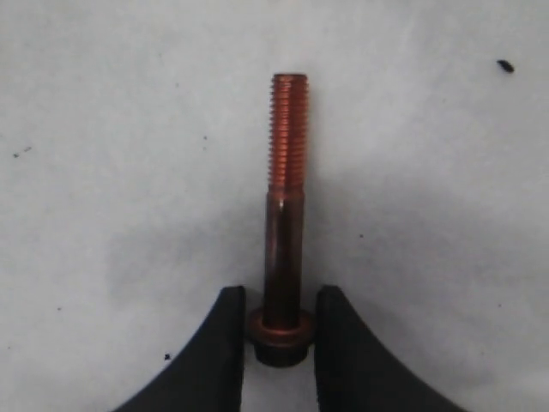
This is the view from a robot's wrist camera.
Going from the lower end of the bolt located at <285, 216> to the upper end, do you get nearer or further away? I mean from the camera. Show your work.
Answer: Ends: upper <293, 73>; lower <278, 367>
Axis, lower to upper (right, down, forward): (0.04, -0.97, -0.23)
Result: nearer
